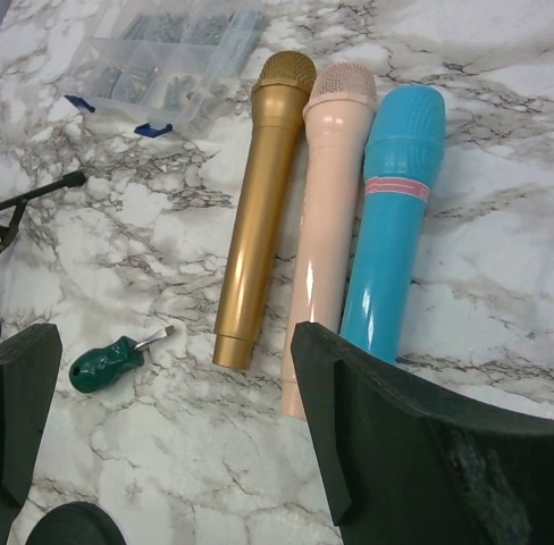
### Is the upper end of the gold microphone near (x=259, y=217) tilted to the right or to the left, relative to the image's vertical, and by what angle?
10 degrees to the right.

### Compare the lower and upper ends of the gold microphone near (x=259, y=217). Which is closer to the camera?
The lower end.

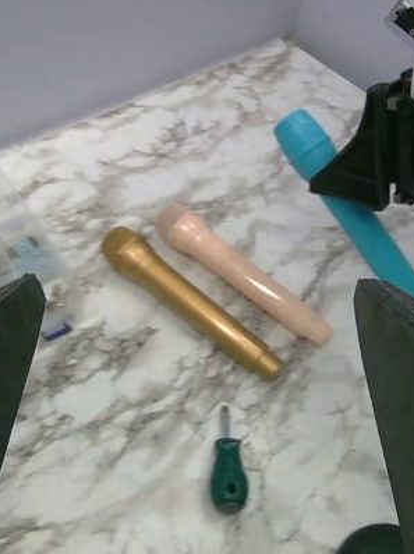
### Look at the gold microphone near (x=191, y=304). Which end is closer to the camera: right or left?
The right end.

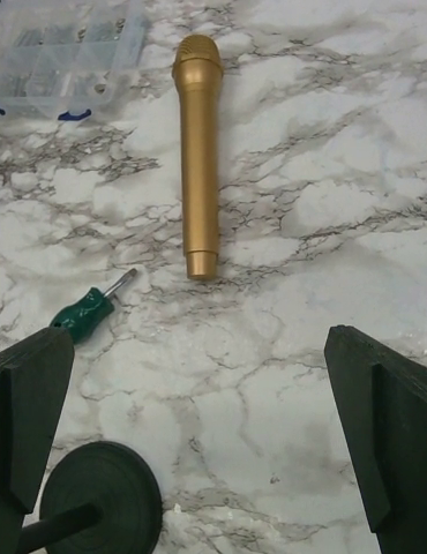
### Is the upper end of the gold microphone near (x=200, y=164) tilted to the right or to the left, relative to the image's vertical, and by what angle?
1 degree to the left.

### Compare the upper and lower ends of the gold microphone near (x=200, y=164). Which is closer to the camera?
The lower end.

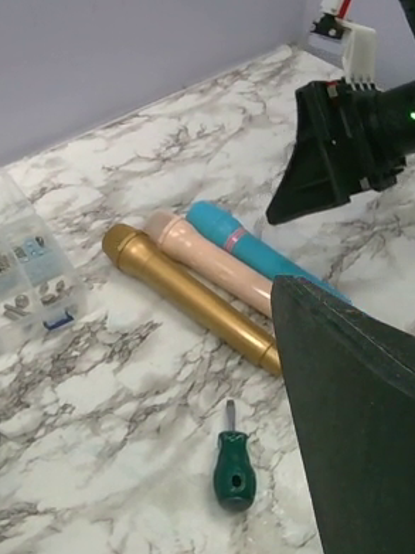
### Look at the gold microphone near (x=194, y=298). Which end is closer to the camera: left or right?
The right end.

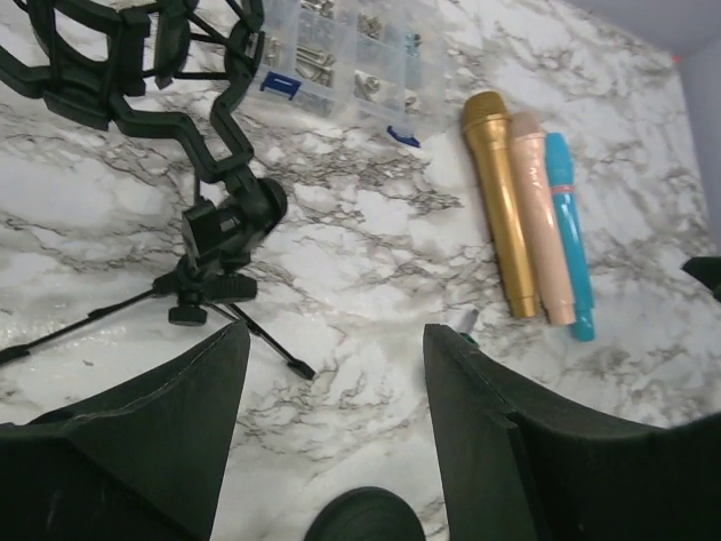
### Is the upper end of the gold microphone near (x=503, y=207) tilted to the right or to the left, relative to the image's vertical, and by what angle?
12 degrees to the left.

